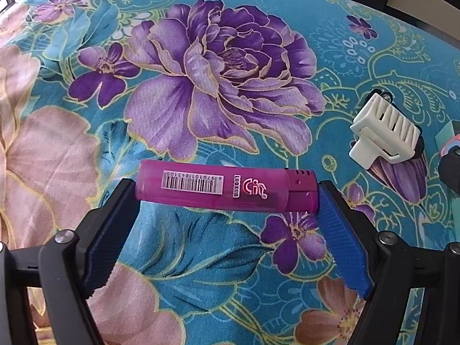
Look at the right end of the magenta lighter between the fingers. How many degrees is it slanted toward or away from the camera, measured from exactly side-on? away by 4°
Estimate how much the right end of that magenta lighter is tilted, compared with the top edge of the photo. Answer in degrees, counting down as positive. 4
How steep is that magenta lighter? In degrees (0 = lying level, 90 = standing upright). 2°
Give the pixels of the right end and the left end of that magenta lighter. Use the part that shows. [318, 192] and [136, 179]
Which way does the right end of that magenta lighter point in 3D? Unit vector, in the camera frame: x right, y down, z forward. (1.00, 0.08, 0.06)
